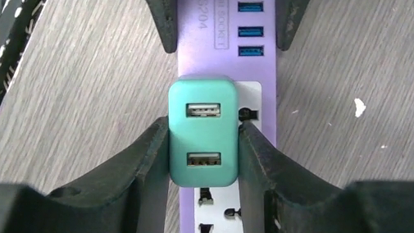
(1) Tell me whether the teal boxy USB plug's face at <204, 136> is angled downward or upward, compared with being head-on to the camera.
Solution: Down.
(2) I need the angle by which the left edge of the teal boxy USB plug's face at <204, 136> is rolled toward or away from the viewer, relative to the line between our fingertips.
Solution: Toward by 1°.
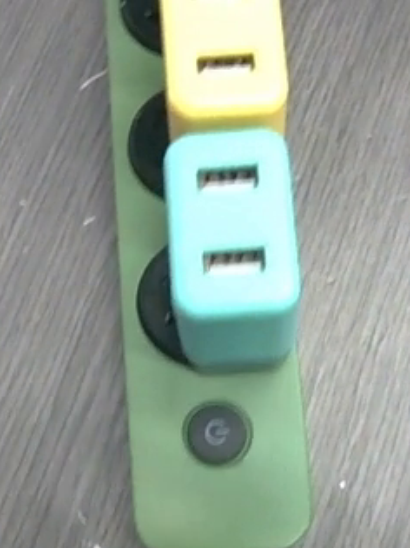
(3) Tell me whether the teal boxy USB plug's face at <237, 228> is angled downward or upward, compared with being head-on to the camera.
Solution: Up.
